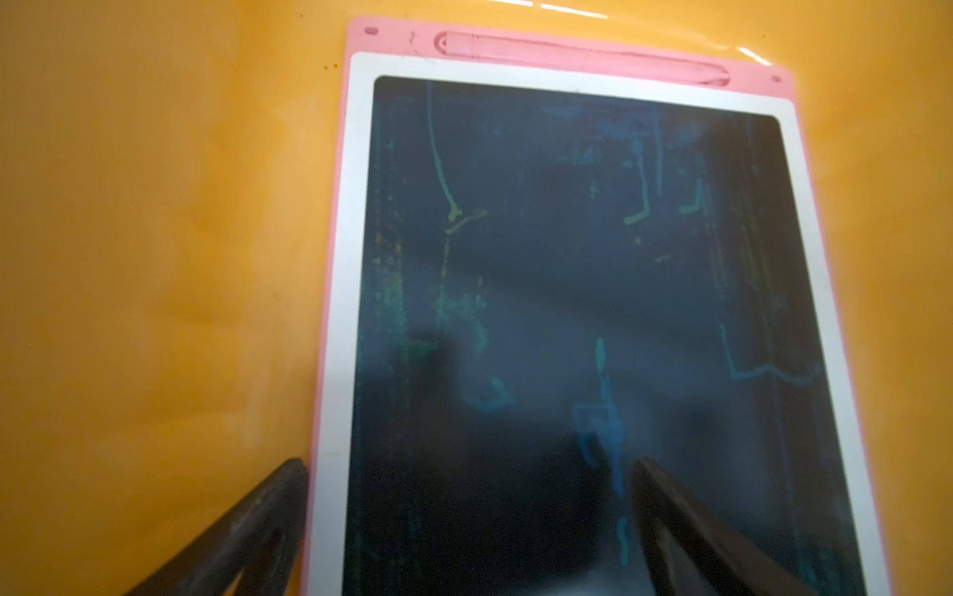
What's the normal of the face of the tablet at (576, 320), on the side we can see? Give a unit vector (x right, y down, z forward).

x=0.15, y=-0.14, z=-0.98

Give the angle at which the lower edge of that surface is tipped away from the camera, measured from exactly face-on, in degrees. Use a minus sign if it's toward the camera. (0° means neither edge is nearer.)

-5

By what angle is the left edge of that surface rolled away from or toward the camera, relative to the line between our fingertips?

8° toward

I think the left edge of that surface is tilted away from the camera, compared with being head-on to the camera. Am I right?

no

